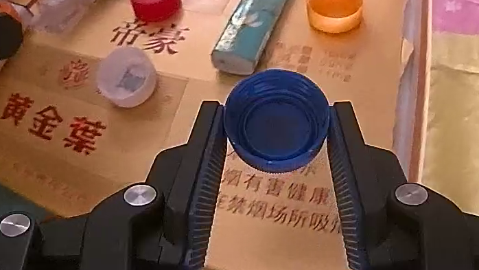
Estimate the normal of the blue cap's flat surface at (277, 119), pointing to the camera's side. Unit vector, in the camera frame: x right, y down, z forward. (-0.20, -0.16, -0.97)
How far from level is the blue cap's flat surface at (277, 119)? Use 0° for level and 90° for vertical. 20°.
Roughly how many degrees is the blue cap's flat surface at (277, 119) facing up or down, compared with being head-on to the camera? 11° up.
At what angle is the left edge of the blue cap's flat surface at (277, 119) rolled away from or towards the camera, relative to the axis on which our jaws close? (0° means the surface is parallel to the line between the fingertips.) 7° away.
